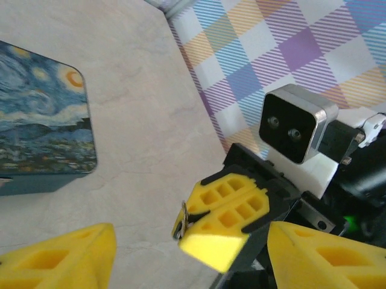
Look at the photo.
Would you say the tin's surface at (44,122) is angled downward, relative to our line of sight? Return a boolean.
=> False
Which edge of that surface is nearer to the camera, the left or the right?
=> Left.
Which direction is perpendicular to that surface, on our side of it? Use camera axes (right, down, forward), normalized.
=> [0.79, -0.37, -0.49]
